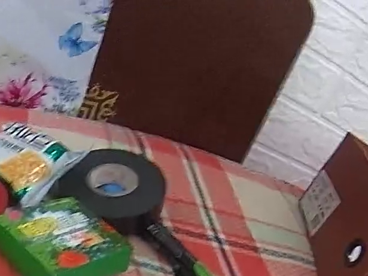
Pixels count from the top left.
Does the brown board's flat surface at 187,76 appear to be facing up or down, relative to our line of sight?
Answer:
Down.
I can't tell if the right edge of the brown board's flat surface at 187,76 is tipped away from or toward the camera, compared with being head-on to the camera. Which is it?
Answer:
Away.
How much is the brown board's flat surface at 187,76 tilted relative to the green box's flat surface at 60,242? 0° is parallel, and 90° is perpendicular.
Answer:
89 deg.
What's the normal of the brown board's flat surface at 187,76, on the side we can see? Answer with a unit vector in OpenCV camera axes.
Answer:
x=0.28, y=0.39, z=-0.88
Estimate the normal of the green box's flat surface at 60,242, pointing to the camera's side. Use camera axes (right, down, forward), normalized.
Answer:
x=0.32, y=-0.89, z=-0.32
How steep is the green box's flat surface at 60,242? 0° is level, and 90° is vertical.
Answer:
6 deg.
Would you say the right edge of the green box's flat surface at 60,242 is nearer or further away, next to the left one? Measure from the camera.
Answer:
Further away.
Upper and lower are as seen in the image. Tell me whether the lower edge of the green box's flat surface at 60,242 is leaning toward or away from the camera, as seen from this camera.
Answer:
Toward.
